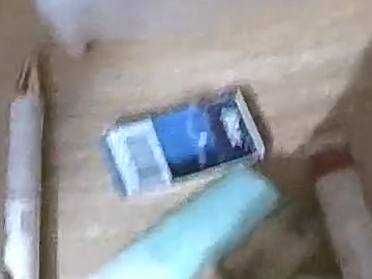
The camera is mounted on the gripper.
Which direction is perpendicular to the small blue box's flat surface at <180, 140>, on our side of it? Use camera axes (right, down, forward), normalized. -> (0.05, -0.08, -1.00)
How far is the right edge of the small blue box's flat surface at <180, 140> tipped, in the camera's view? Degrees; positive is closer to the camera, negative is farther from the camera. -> -2
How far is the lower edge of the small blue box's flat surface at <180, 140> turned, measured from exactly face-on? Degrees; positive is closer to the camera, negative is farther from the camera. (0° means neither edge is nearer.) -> 4
